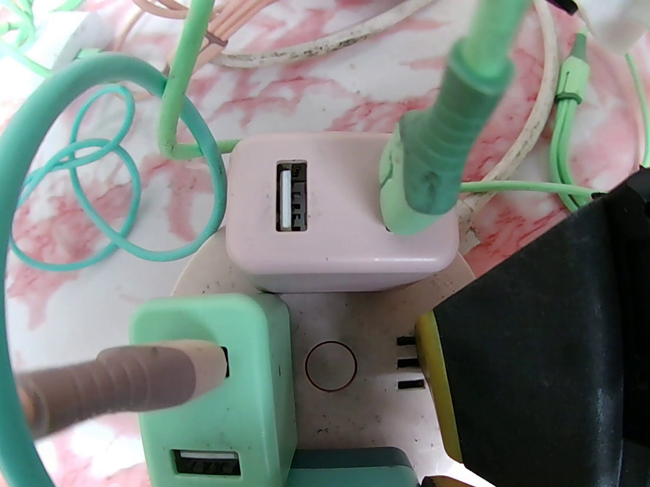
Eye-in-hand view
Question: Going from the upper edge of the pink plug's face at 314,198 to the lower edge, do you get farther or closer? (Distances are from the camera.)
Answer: closer

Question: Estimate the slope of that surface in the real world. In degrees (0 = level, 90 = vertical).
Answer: 15°

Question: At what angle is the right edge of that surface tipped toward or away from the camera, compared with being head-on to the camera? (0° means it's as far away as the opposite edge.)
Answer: toward the camera by 2°

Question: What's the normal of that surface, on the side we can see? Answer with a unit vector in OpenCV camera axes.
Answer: [-0.01, -0.31, -0.95]

